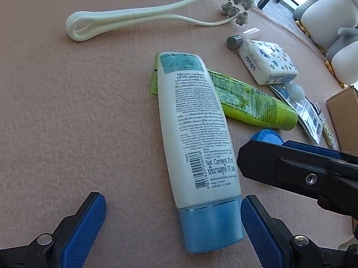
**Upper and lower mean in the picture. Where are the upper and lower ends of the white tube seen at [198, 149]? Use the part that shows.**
[176, 49] and [216, 249]

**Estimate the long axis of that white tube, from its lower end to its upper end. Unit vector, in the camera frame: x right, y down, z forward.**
(-0.17, -0.94, 0.31)

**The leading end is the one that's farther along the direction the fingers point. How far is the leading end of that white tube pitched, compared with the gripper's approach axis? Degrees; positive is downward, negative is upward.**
-57

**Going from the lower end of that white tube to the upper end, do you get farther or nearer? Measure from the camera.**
farther

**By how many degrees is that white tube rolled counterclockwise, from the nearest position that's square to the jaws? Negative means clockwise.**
11

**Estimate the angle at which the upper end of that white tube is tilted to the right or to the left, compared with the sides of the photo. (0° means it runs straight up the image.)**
11 degrees left

